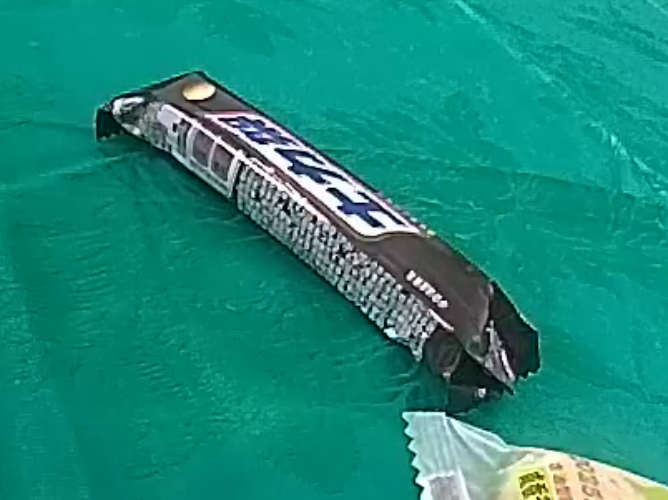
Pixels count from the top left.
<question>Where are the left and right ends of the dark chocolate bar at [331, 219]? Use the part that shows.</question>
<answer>[126, 70] and [521, 386]</answer>
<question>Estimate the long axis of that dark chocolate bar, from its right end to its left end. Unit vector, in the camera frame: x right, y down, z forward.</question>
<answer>x=-0.72, y=-0.57, z=0.39</answer>
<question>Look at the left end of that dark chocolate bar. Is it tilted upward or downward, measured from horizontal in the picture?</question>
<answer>up</answer>
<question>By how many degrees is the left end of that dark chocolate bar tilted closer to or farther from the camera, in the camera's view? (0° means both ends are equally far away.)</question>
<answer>farther by 25 degrees</answer>
